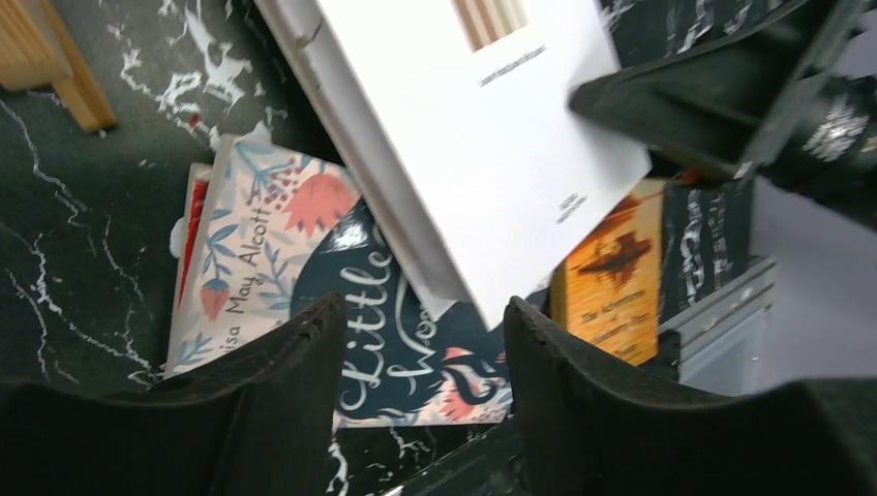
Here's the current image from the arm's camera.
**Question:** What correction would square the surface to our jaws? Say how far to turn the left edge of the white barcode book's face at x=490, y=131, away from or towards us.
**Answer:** turn it away from us by 35 deg

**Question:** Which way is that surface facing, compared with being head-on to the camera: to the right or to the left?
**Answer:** right

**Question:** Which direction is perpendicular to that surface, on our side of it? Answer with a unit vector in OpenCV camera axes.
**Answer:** [0.59, 0.01, -0.81]

